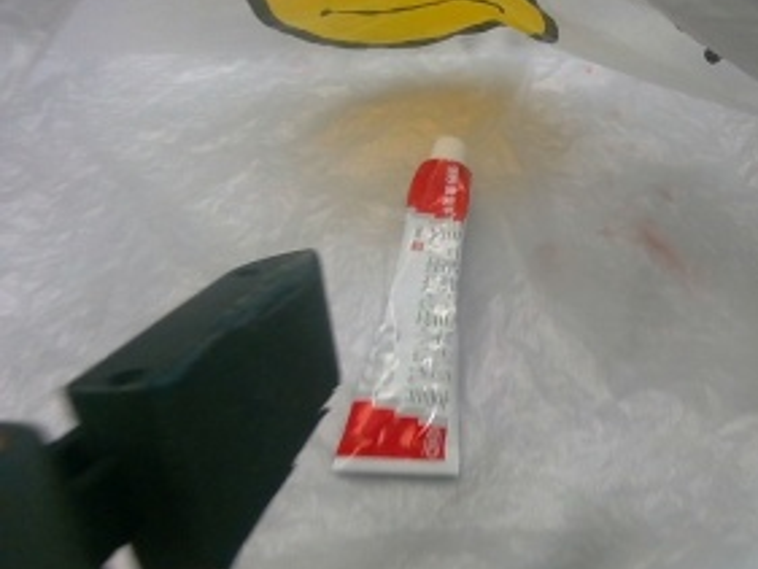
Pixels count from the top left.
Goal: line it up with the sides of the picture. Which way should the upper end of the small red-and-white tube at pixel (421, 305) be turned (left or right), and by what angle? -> turn it 9° left
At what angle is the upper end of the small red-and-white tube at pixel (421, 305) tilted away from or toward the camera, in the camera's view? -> 35° away from the camera
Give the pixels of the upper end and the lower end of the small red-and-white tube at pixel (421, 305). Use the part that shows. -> (448, 134) and (393, 478)
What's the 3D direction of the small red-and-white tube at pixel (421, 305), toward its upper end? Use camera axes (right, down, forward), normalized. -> [0.17, -0.82, 0.55]
